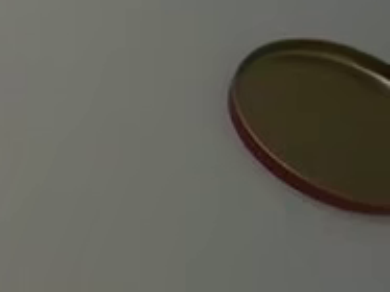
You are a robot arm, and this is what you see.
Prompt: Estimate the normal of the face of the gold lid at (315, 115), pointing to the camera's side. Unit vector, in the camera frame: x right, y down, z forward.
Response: [0.38, -0.47, -0.80]

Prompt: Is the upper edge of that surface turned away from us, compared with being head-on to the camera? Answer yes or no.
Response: Yes.

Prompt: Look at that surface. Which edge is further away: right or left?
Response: The right edge.

